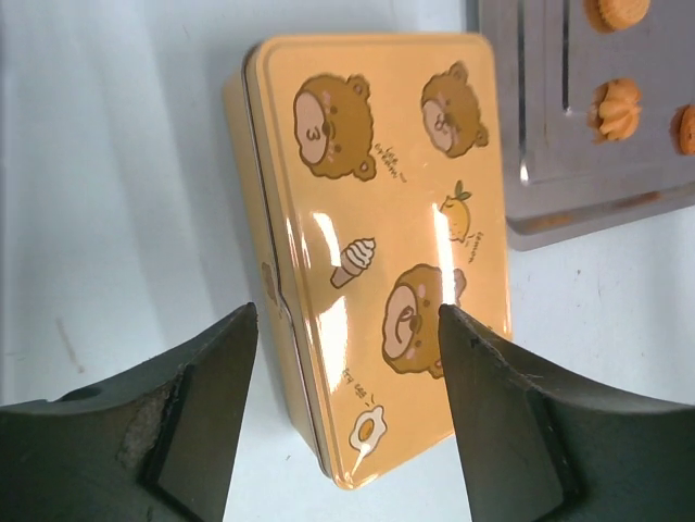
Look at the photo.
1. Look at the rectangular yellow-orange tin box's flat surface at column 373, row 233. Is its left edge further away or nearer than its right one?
Nearer
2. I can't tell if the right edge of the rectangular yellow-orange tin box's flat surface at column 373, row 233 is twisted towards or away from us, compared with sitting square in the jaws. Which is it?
Away from us
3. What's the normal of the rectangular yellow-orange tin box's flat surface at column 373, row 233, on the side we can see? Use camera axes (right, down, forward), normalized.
[0.49, 0.14, -0.86]
